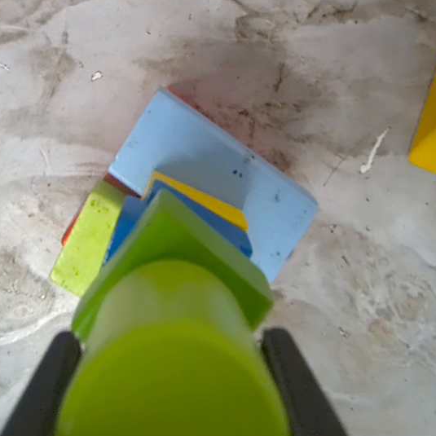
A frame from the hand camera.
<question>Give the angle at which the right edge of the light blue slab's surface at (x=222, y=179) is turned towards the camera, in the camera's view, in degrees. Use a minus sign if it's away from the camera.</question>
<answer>-4</answer>
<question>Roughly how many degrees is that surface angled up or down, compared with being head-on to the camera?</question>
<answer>Down by 13 degrees.</answer>
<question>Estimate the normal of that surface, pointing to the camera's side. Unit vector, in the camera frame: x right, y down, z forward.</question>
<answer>x=0.07, y=0.29, z=-0.96</answer>
